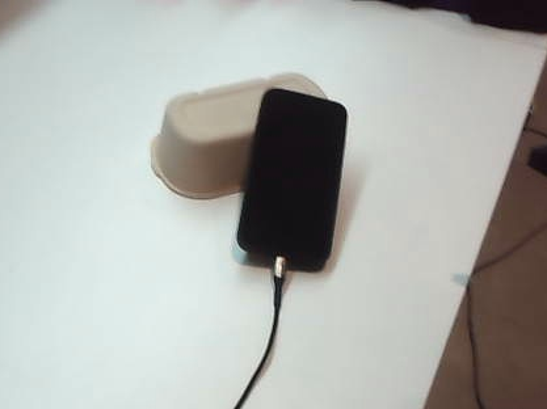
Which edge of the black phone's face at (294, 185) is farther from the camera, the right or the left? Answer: Right
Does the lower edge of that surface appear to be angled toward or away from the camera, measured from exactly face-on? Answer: Toward
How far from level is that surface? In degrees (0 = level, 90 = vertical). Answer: 22 degrees
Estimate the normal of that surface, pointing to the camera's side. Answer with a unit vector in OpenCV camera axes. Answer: (0.26, -0.45, -0.85)
